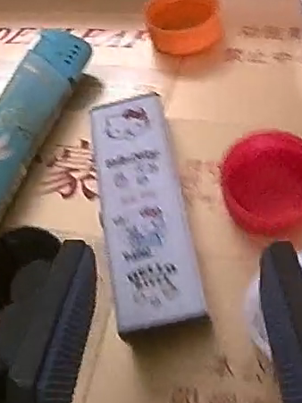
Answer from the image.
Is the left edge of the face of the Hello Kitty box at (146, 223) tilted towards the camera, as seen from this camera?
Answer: no
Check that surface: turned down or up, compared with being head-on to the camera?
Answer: up
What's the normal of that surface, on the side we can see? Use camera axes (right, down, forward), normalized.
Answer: [-0.23, -0.46, -0.86]
